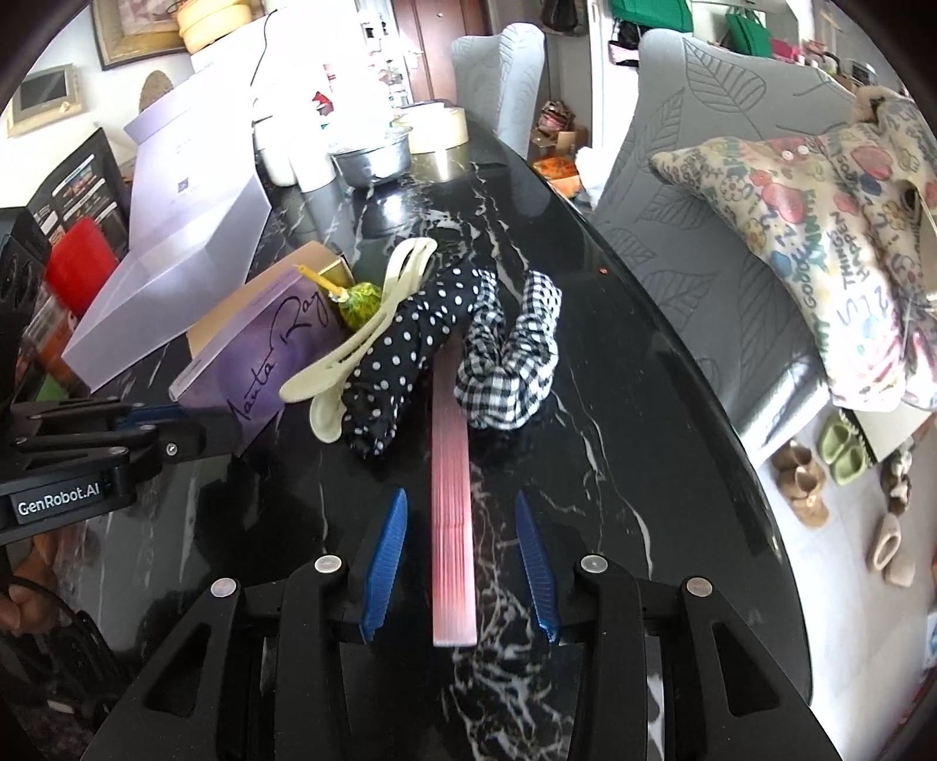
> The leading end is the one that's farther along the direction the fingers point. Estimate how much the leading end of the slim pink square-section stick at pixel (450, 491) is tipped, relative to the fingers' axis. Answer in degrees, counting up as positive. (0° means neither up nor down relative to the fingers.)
44
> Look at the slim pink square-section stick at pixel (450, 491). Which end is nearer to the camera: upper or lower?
the lower end
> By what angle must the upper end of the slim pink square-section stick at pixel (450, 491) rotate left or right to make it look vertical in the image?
turn it 2 degrees right
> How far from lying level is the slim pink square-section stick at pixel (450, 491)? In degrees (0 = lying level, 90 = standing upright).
4 degrees
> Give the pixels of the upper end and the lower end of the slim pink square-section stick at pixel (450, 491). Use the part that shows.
(445, 334) and (458, 646)
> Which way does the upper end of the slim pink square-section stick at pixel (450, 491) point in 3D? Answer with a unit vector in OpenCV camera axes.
(-0.06, -0.83, 0.56)
